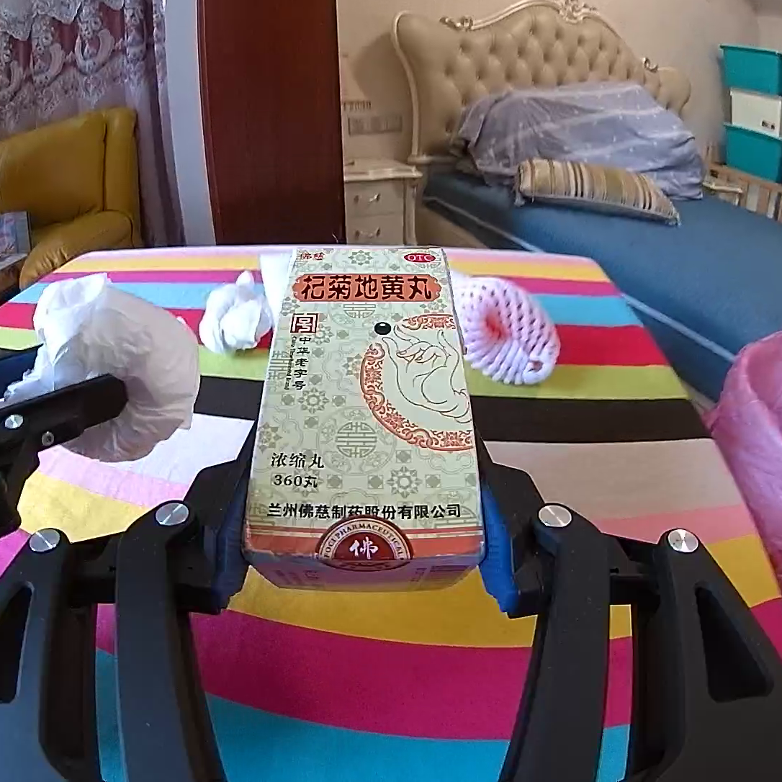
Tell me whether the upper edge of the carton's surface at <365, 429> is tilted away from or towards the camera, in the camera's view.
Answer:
Away from the camera.
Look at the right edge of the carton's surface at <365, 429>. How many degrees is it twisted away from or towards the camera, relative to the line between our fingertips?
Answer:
1° towards the camera.
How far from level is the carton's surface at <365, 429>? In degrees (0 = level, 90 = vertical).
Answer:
20°.
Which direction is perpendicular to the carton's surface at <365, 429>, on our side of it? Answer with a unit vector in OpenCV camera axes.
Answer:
[0.02, -0.55, -0.84]
